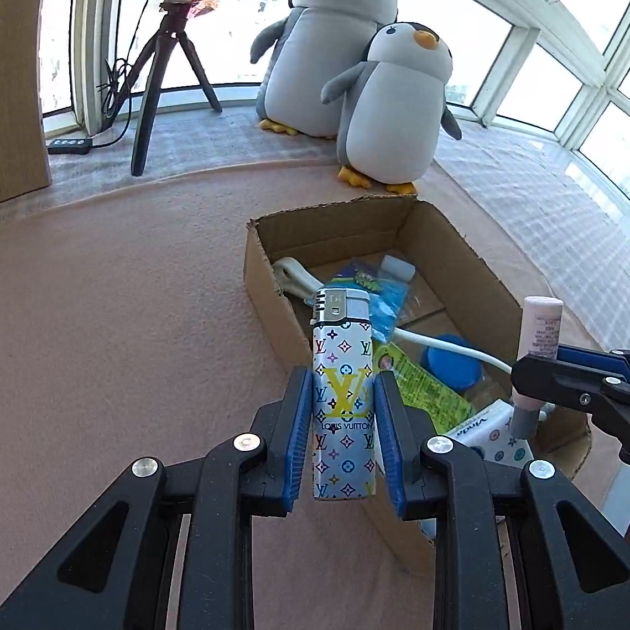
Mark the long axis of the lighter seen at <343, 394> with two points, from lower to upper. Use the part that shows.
<346, 499> and <340, 287>
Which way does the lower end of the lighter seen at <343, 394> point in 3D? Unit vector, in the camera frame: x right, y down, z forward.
(0.00, 0.96, -0.28)
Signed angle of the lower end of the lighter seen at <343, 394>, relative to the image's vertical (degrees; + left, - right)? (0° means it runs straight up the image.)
-1
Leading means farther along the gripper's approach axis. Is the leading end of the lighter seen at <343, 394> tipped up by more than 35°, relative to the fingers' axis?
Yes
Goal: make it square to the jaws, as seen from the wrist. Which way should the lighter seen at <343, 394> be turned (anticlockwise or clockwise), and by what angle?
Turn it clockwise by 2°
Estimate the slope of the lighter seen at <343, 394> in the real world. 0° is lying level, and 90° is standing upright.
17°
